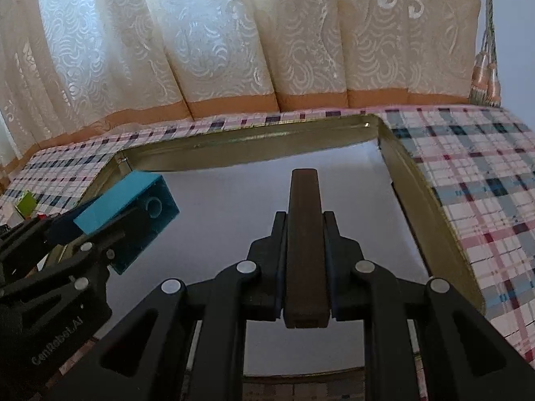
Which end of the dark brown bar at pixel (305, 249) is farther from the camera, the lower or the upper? Upper.
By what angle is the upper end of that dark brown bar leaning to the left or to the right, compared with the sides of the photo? Left by 1 deg.
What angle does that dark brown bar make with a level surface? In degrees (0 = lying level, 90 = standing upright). 8 deg.
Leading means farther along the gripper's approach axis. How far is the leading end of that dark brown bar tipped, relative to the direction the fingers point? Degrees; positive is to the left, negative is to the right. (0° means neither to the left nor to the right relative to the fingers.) 0
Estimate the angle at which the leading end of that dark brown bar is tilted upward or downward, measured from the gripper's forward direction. Up by 14 deg.
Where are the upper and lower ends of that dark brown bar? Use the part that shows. (304, 168) and (306, 328)
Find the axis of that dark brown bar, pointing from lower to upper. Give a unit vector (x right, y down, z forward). (0.11, -0.63, 0.77)
